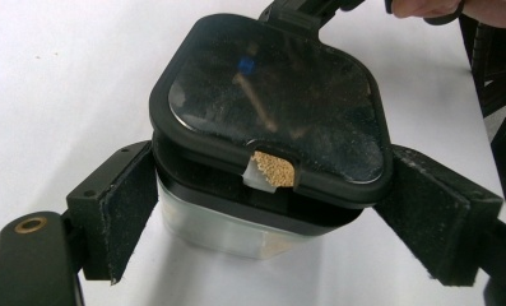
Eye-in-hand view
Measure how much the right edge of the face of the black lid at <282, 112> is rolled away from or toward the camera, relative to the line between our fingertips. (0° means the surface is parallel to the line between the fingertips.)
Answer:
11° away
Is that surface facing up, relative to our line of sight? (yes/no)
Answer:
yes
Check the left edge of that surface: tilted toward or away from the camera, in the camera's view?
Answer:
toward
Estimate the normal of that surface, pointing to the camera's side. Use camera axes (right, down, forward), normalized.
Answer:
x=0.24, y=-0.52, z=-0.82
